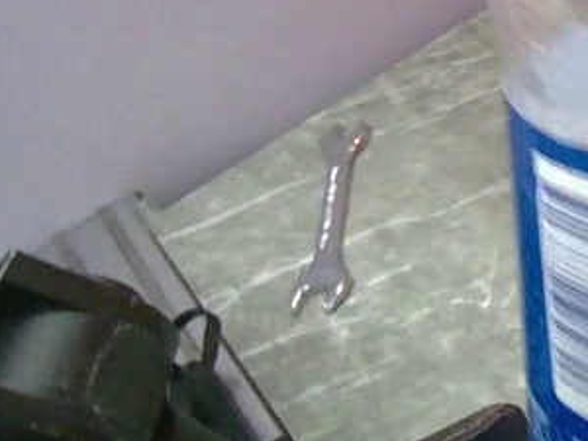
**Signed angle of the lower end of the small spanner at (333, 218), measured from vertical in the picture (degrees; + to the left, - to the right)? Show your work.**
Ends: lower (320, 317); upper (346, 118)
Result: 7

